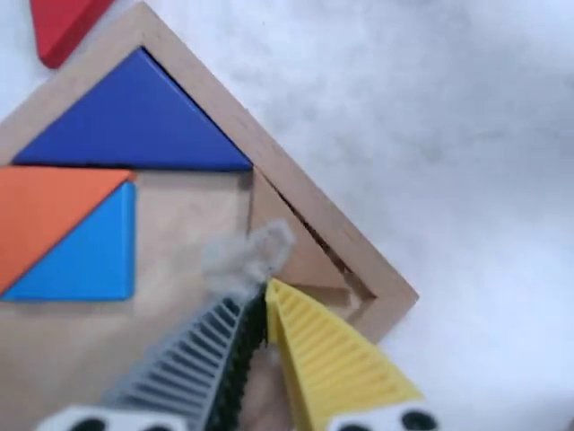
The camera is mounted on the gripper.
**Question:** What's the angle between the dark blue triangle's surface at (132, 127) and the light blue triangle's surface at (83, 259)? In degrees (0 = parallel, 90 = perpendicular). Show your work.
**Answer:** Normal (right, down, forward): (0.07, -0.02, -1.00)
Other normal: (0.08, -0.04, -1.00)
Result: 1°

